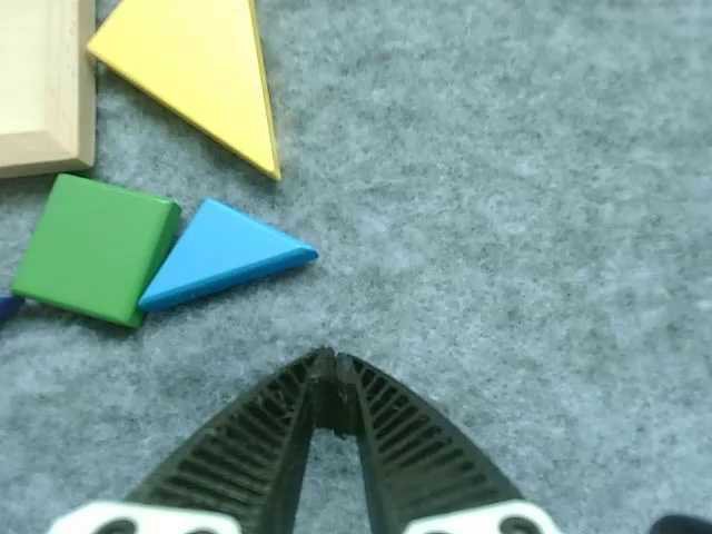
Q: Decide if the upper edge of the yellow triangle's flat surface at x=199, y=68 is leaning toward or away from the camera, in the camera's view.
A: Away.
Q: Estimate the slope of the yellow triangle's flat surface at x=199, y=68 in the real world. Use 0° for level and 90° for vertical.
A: 0°.
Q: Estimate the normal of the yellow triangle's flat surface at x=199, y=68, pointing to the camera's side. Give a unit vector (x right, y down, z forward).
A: (-0.06, -0.15, -0.99)
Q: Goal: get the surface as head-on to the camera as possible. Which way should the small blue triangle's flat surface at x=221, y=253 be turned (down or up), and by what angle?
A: Turn it down by 15°.
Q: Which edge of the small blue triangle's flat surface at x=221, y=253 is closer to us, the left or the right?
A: Right.
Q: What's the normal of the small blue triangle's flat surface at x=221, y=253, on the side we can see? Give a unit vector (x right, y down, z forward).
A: (-0.09, -0.21, -0.97)
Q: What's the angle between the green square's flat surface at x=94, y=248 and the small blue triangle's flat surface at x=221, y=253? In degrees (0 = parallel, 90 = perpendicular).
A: 3°.
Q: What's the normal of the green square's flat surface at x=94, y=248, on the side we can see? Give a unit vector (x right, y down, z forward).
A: (-0.05, -0.18, -0.98)
